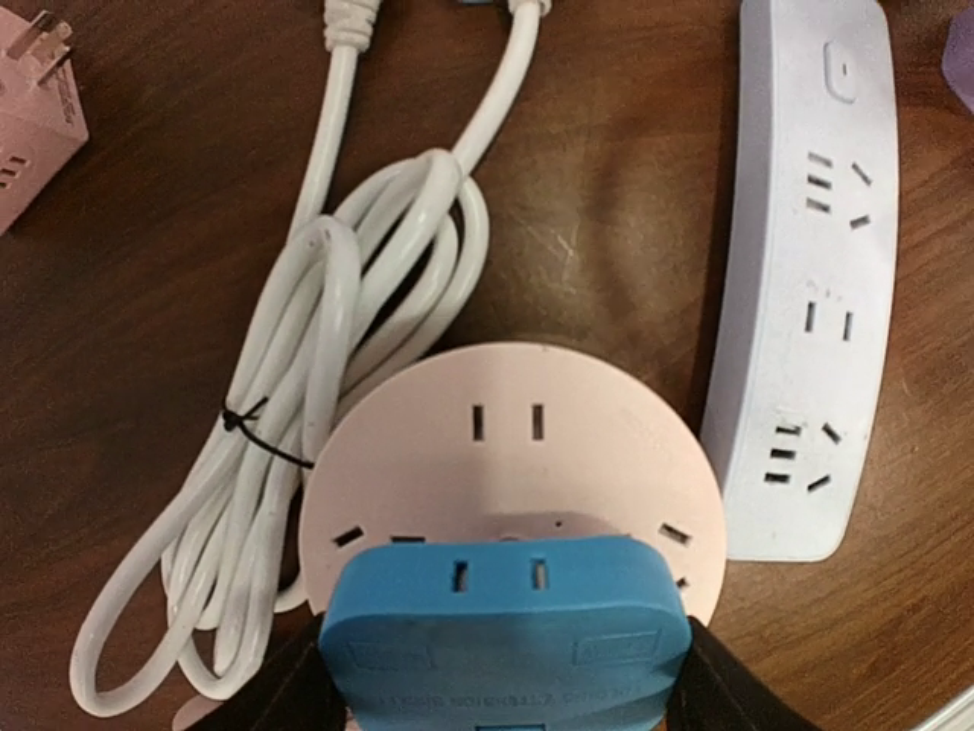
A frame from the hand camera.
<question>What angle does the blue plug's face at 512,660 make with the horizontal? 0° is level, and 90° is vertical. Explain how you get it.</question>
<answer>Normal (right, down, forward): x=0.00, y=0.30, z=-0.95
Up: x=-0.03, y=0.09, z=-1.00
Result: 12 degrees.</answer>
